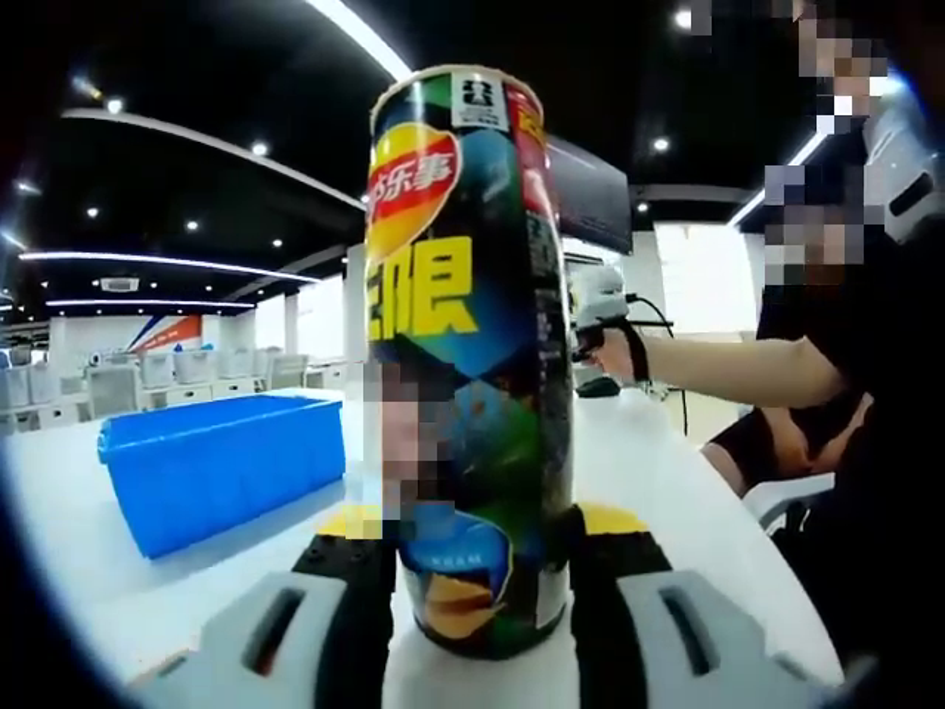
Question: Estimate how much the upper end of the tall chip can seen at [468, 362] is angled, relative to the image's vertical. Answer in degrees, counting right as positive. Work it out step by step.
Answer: Ends: upper [458, 65]; lower [488, 659]
Result: -3

